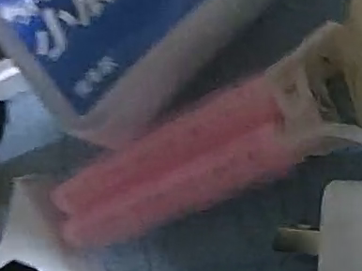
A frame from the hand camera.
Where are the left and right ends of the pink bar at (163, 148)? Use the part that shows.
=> (56, 209) and (274, 92)
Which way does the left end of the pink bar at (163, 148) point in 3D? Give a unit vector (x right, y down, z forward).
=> x=-0.77, y=0.38, z=0.51
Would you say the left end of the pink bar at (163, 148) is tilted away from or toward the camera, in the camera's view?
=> Away from the camera
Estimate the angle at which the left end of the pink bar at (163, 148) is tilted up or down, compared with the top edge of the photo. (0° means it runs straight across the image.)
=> Down by 28 degrees
